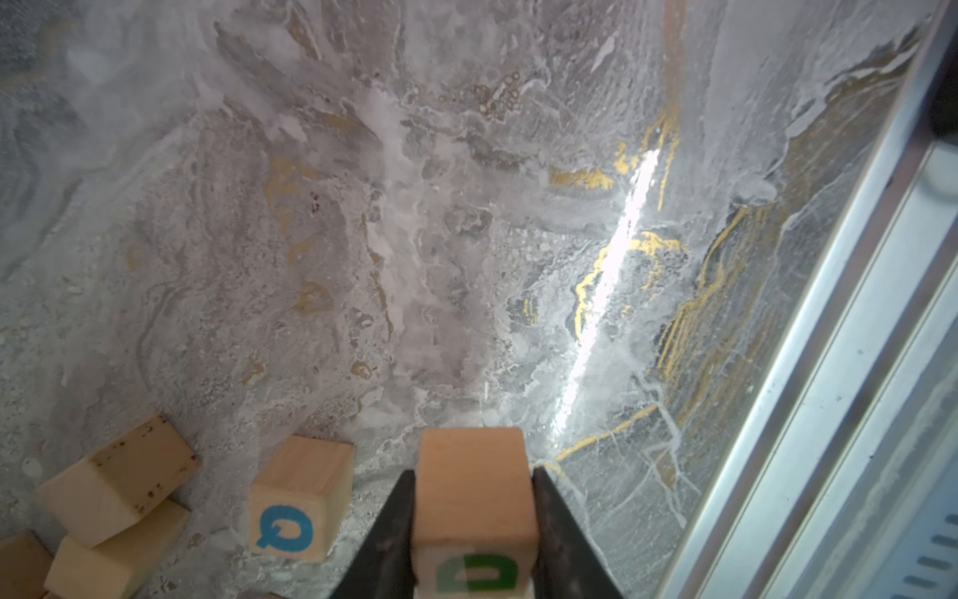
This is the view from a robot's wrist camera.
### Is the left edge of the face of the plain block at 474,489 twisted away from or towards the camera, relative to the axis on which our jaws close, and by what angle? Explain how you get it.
Normal (right, down, forward): (0.00, -0.93, -0.38)
Line between the fingertips: (1.00, 0.00, 0.01)
Result: 0 degrees.

